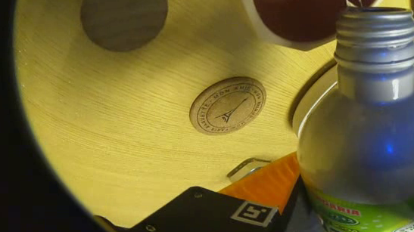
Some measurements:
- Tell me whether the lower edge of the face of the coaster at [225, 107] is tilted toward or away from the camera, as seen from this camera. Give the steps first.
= Normal (right, down, forward): x=0.38, y=0.66, z=-0.65
Result: away from the camera
